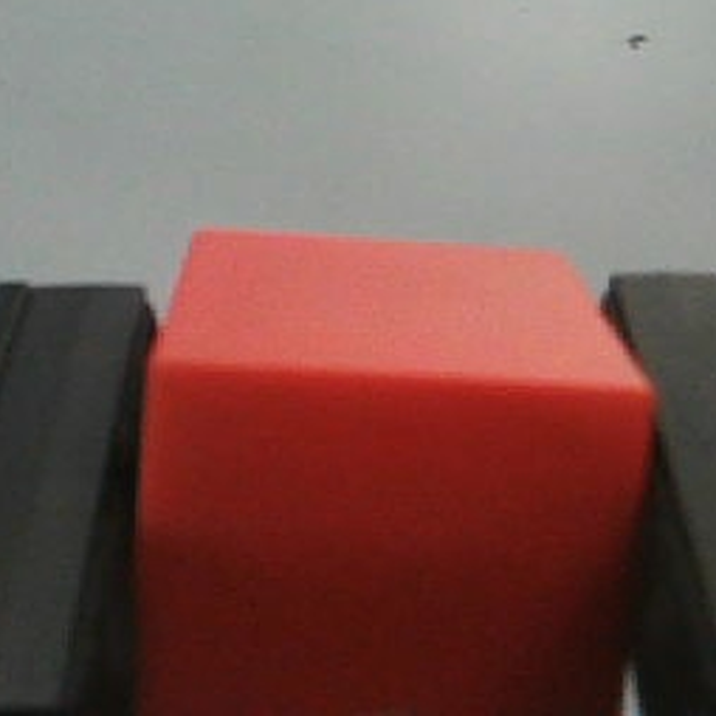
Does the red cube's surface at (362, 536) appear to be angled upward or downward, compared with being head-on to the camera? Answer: Down.
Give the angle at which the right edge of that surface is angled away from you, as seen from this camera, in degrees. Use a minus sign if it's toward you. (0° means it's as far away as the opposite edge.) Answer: 2
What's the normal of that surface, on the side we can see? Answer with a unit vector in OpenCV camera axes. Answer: [0.02, 0.51, -0.86]
